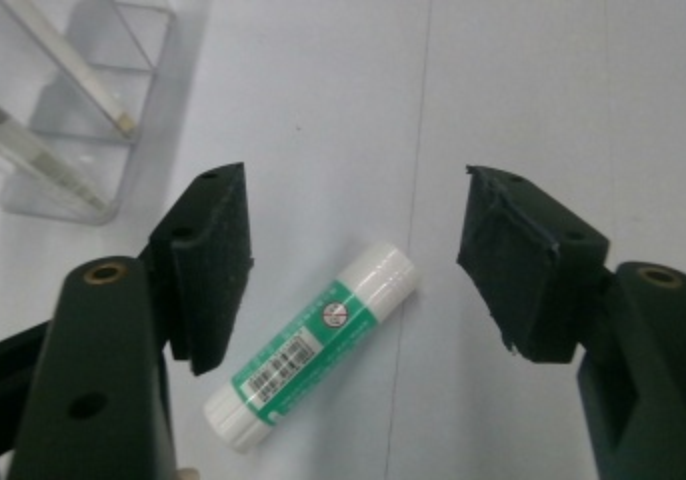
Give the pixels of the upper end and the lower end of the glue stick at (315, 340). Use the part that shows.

(401, 253) and (220, 436)

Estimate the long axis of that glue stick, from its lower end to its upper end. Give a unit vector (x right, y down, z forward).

(0.70, -0.68, 0.20)

